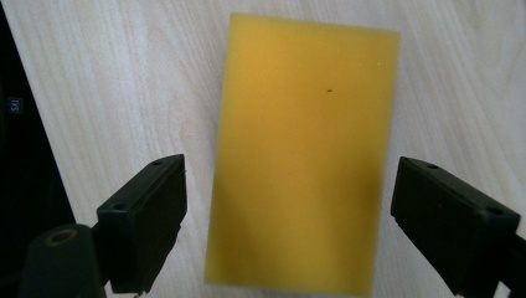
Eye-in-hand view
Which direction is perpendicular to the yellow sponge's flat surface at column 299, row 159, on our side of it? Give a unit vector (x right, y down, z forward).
[0.01, 0.02, -1.00]

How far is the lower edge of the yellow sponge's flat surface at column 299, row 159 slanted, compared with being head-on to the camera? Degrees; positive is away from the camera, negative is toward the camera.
4

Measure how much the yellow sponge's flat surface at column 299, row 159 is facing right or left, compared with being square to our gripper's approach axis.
0 deg

